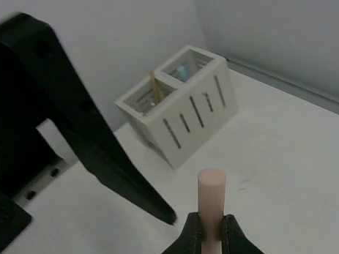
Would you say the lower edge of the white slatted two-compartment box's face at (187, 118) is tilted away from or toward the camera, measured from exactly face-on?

Away from the camera.

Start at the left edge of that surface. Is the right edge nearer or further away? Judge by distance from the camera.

Further away.

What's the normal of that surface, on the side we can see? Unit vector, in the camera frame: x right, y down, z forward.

(0.57, 0.37, -0.73)

